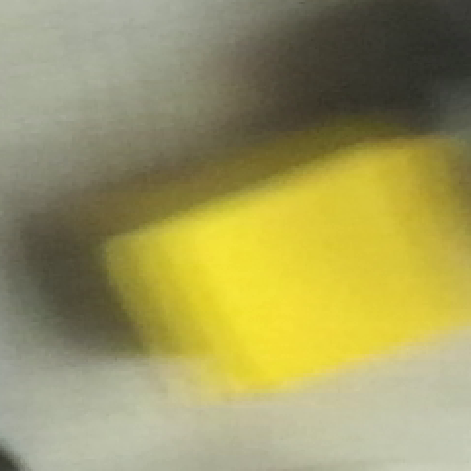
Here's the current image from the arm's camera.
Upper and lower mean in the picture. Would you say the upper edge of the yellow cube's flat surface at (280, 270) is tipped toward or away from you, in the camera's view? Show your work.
Normal (right, down, forward): x=0.29, y=0.37, z=-0.88
Result: Toward
